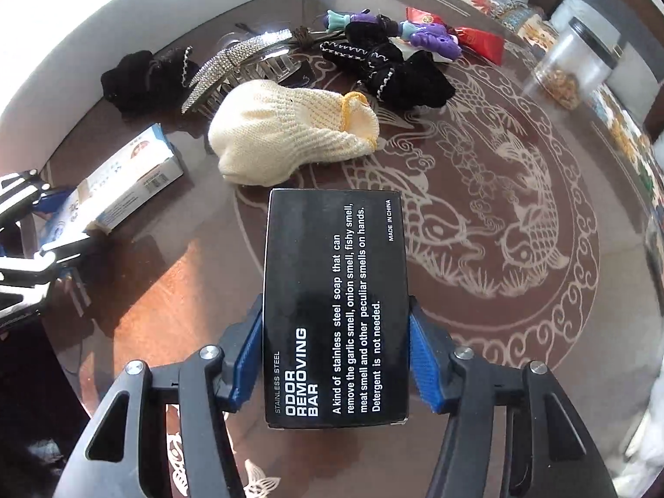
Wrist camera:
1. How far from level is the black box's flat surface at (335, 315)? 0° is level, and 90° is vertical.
2°.
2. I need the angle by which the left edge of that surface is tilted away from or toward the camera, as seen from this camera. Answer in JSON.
{"direction": "toward", "degrees": 3}
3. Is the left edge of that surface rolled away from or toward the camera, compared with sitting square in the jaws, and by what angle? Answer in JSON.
{"direction": "toward", "degrees": 2}
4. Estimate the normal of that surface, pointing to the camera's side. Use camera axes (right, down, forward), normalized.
x=0.04, y=-0.24, z=-0.97
